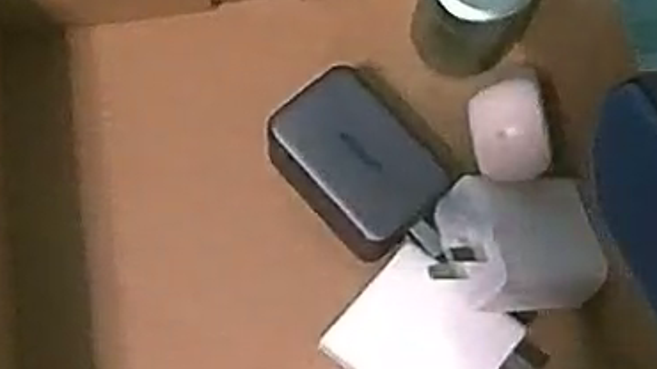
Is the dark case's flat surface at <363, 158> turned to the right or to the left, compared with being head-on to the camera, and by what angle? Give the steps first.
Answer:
Normal (right, down, forward): x=0.02, y=-0.24, z=-0.97
Result: 3° right
